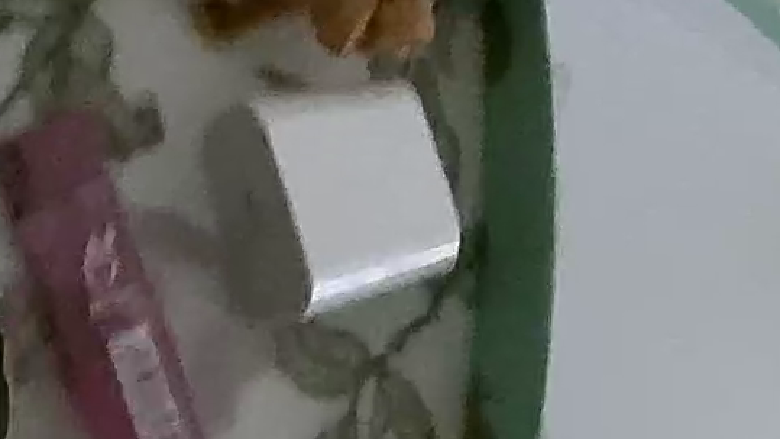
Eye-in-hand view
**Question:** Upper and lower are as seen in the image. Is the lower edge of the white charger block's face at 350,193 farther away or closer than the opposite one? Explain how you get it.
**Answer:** Normal (right, down, forward): [0.61, -0.21, -0.76]
Result: closer

